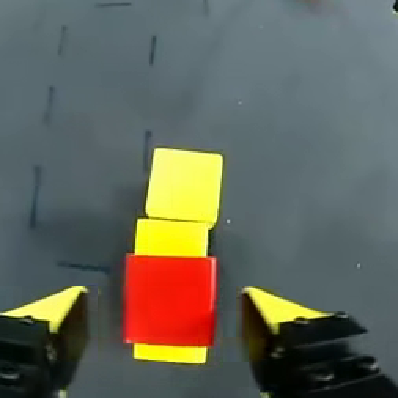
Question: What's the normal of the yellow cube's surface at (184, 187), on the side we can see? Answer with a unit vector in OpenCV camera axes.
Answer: (0.06, -0.17, -0.98)

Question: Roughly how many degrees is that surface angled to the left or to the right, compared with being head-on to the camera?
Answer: right by 1°

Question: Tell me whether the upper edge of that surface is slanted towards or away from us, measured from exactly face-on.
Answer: away

